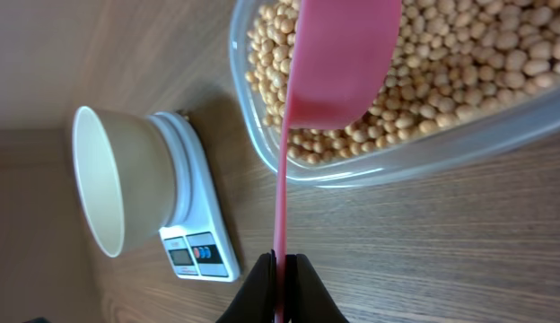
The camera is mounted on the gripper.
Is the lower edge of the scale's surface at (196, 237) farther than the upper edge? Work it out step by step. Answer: Normal (right, down, forward): (-0.66, 0.25, -0.71)
Result: Yes
